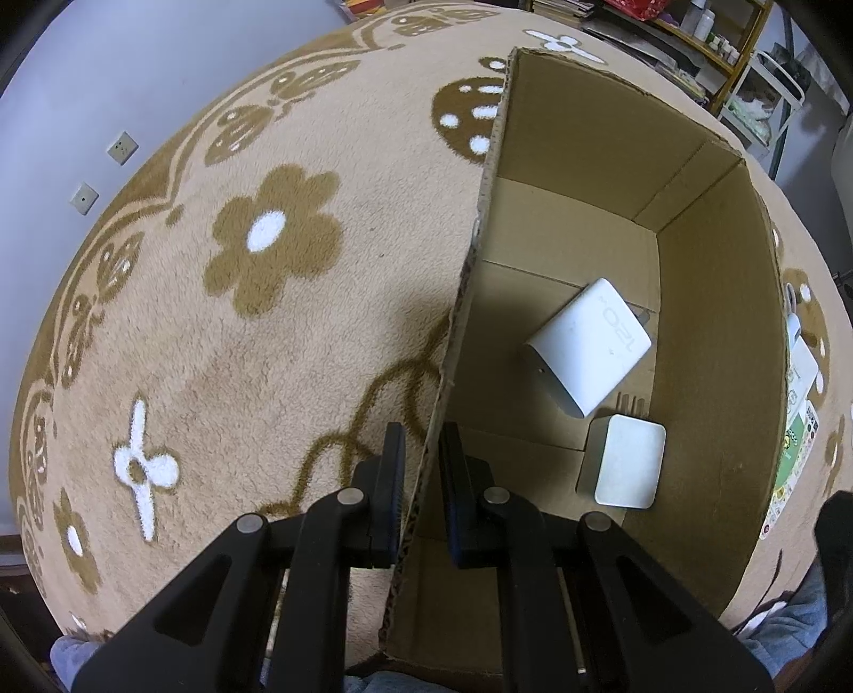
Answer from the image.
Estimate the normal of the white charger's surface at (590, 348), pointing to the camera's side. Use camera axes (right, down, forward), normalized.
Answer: x=-0.05, y=-0.18, z=-0.98
